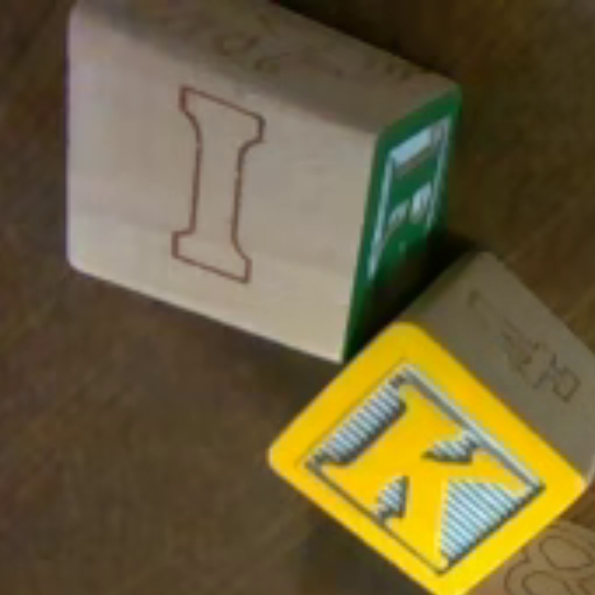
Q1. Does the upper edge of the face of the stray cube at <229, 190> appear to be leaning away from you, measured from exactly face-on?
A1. no

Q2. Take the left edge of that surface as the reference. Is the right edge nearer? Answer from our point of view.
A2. yes

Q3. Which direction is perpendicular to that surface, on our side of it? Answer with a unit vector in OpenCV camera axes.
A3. x=-0.39, y=0.36, z=-0.85

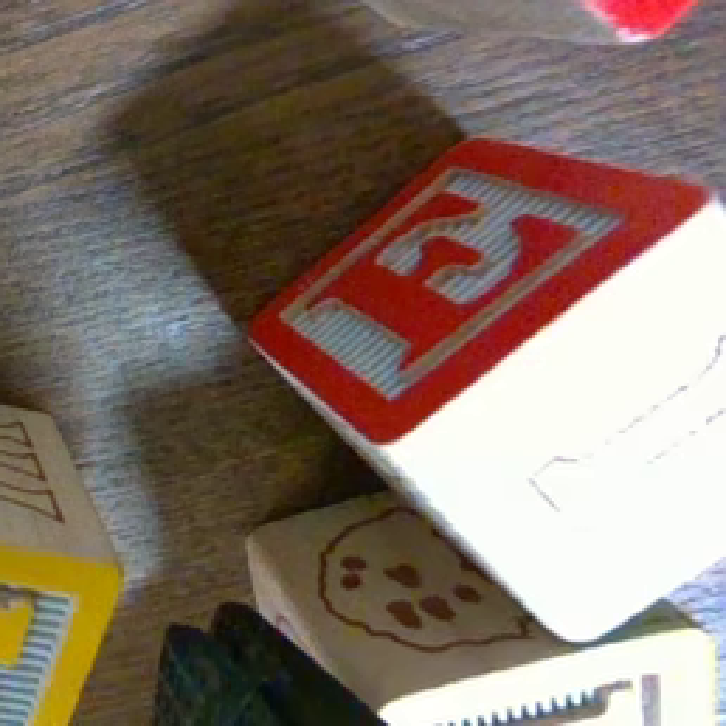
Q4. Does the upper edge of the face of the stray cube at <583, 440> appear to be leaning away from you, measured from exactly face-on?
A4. no

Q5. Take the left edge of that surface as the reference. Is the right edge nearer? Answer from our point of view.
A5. no

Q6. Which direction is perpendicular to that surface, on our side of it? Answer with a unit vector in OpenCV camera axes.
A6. x=0.45, y=0.40, z=-0.80

